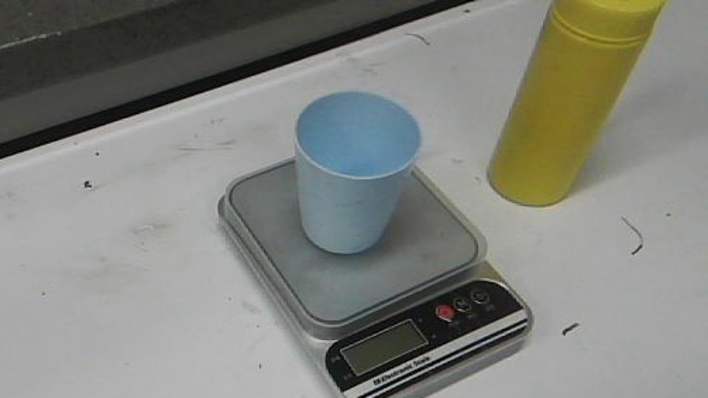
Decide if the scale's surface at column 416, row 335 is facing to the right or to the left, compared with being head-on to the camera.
To the right.

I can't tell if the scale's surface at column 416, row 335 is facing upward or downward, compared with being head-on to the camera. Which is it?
Upward.

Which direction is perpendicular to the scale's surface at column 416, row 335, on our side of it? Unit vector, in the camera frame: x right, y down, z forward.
x=0.19, y=-0.63, z=-0.75

